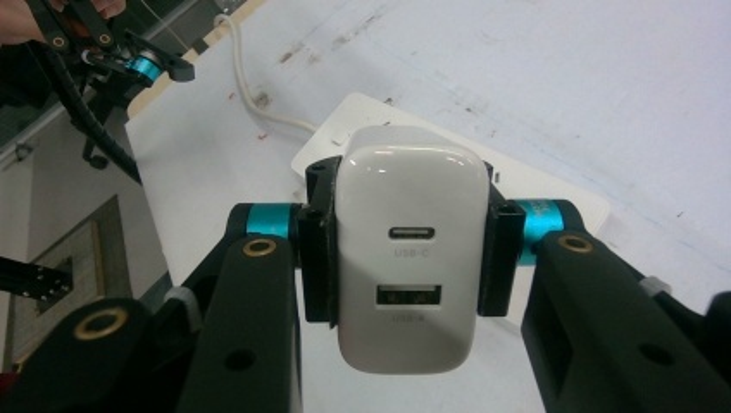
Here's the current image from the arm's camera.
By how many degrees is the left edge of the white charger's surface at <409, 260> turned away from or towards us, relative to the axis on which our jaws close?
Away by 2 deg

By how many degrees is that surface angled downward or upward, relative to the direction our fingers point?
Up by 4 deg

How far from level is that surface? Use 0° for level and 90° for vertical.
46 deg

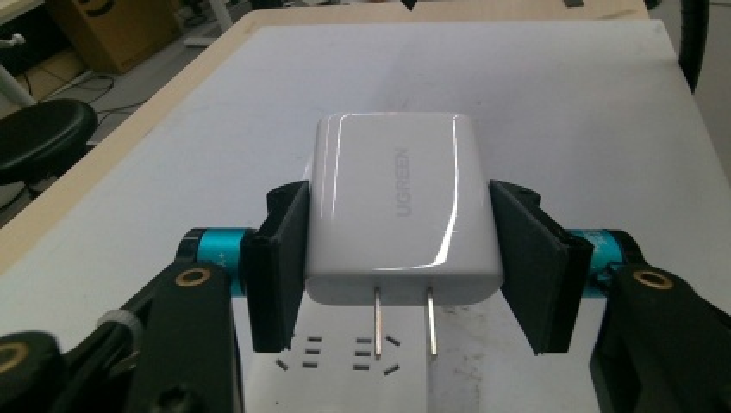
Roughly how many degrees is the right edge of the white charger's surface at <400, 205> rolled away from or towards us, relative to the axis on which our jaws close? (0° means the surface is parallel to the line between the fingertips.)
Towards by 2 deg

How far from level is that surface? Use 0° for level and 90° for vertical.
13 deg

